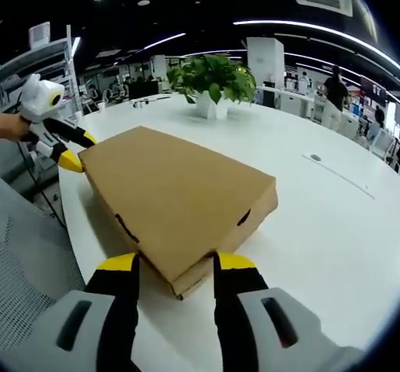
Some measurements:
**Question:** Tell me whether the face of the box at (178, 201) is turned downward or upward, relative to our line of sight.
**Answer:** Upward.

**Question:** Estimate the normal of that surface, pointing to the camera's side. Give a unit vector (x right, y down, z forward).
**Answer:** (-0.02, -0.77, -0.64)

